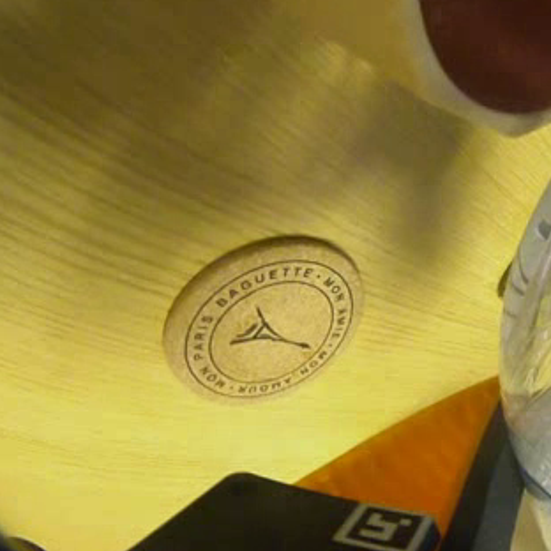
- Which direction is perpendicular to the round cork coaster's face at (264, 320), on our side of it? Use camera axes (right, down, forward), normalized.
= x=0.50, y=0.51, z=-0.70
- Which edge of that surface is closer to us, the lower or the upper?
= the upper edge
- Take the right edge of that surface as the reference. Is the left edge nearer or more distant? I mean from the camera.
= nearer
